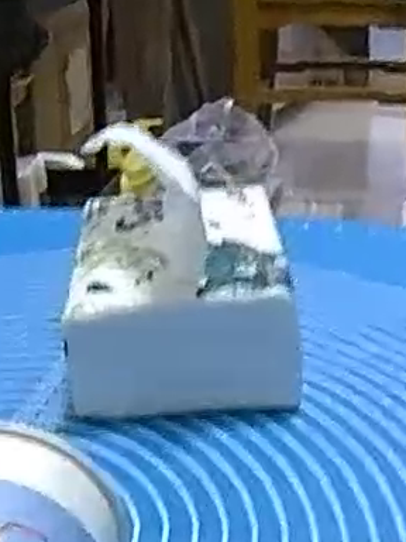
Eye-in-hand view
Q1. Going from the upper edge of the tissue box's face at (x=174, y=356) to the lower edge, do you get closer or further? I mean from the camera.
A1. further

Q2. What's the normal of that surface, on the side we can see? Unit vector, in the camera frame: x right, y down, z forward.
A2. (0.03, 0.37, -0.93)

